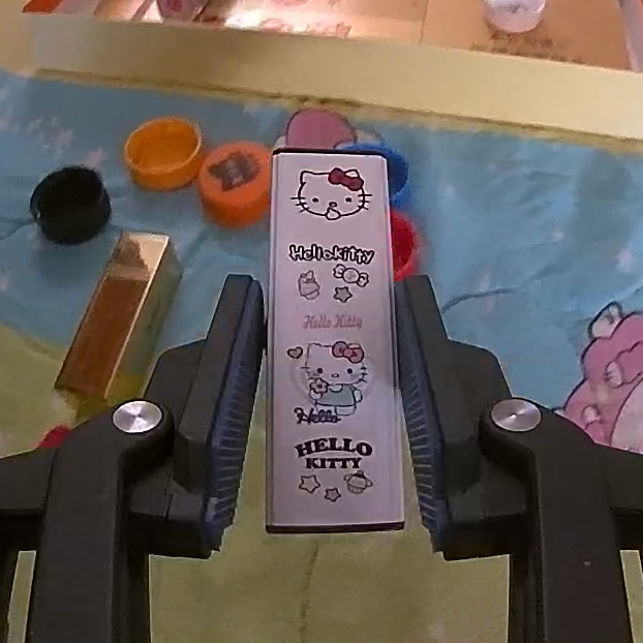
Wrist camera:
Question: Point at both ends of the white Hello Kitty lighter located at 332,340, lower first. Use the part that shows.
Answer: 336,530 and 329,148

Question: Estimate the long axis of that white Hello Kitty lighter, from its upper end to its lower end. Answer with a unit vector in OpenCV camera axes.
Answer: [0.01, 0.96, -0.29]

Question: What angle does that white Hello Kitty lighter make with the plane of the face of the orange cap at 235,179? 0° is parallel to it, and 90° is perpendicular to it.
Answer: 9 degrees

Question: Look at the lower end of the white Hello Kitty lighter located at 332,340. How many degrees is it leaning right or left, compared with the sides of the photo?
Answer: 1 degree right

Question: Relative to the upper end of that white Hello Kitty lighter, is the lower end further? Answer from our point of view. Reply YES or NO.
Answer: NO

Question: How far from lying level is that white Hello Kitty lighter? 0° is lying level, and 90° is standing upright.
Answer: 14 degrees

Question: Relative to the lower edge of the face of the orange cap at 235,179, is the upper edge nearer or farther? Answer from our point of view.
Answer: farther

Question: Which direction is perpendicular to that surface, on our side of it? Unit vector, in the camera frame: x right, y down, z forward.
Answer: [-0.07, -0.43, -0.90]

